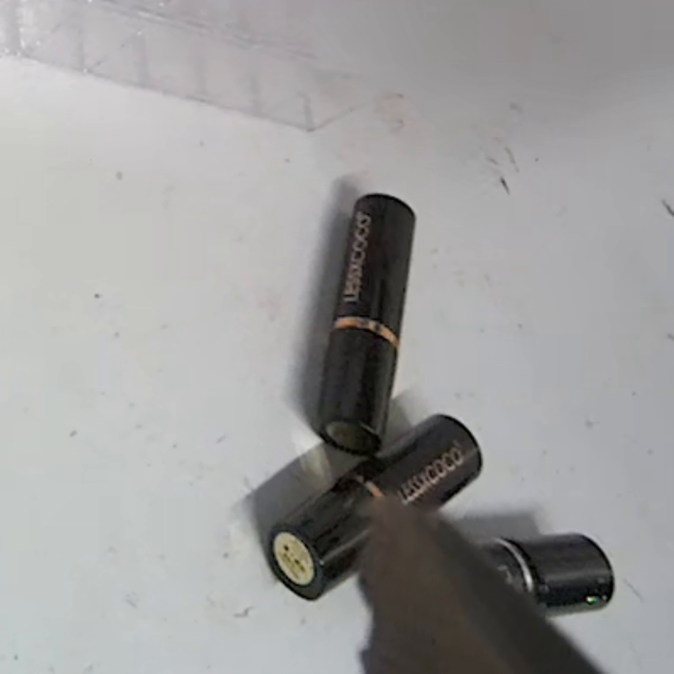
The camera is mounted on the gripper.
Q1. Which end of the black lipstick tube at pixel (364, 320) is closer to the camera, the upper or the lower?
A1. The lower end.

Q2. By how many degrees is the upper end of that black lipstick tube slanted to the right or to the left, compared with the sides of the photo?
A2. To the right by 10°.

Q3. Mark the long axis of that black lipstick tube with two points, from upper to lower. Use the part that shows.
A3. (387, 195) and (340, 449)

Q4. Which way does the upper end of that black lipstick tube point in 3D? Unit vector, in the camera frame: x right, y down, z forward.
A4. (0.22, -0.84, 0.50)

